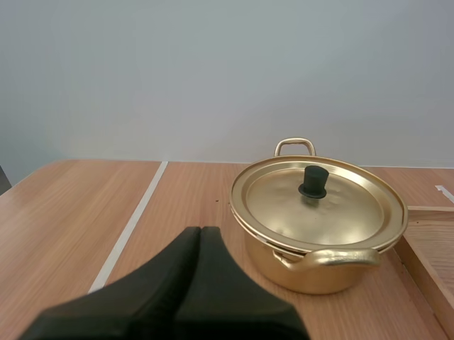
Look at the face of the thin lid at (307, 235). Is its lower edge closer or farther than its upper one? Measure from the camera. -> closer
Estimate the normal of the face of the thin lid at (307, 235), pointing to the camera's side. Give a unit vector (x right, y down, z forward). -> (-0.05, -0.88, -0.47)
